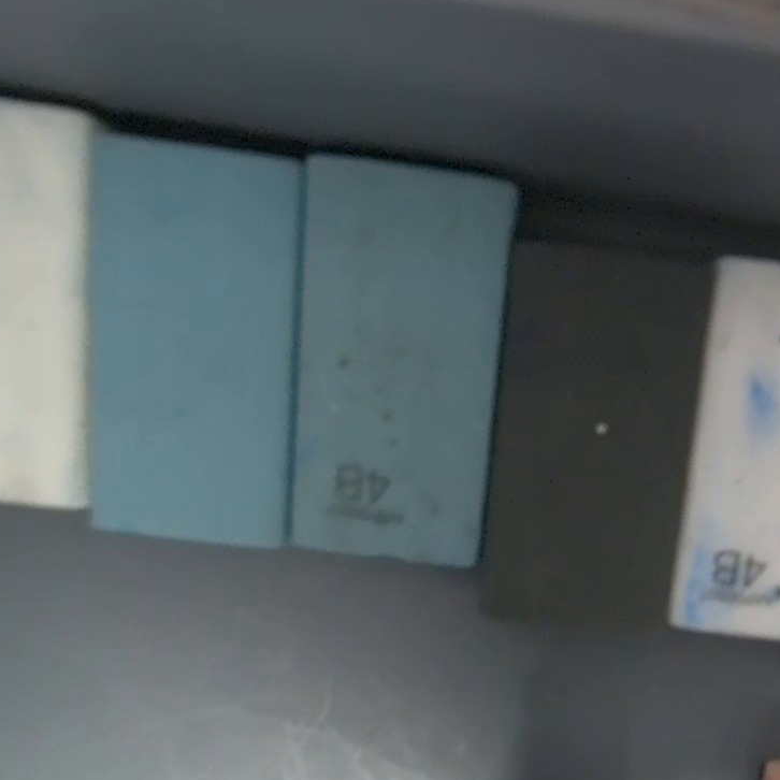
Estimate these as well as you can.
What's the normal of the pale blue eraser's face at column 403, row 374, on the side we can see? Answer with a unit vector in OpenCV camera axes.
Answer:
x=-0.22, y=0.09, z=-0.97
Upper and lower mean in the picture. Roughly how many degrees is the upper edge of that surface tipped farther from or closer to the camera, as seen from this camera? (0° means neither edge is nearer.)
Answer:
Closer by 4 deg
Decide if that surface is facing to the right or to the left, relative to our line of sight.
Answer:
Left
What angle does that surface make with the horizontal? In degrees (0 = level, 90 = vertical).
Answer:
1 deg
